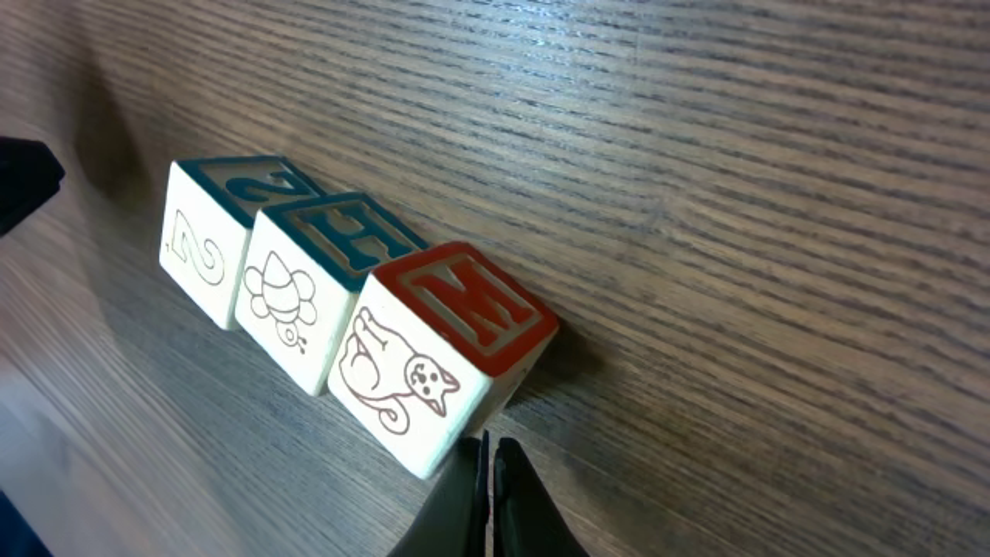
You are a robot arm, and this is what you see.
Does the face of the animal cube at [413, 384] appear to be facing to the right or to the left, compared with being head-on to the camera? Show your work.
Normal (right, down, forward): x=-0.48, y=0.18, z=-0.86
Result: left

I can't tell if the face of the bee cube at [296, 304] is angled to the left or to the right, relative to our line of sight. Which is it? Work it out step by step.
Normal (right, down, forward): x=-0.49, y=0.20, z=-0.84
Result: left

